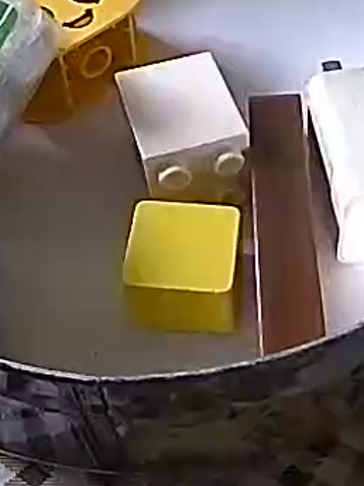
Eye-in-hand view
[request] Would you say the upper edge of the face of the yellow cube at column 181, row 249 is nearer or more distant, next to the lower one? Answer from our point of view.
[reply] More distant
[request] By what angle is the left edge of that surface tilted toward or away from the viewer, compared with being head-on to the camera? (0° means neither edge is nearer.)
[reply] Away by 5°
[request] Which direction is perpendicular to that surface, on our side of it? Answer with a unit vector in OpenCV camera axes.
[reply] [-0.08, -0.54, -0.84]
